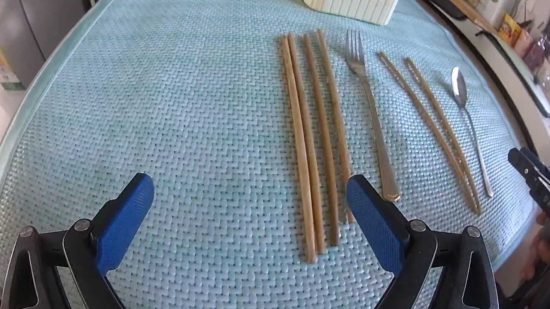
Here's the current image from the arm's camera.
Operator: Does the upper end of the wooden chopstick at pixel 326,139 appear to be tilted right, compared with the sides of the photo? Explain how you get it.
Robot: Ends: upper 304,34; lower 336,245
Result: no
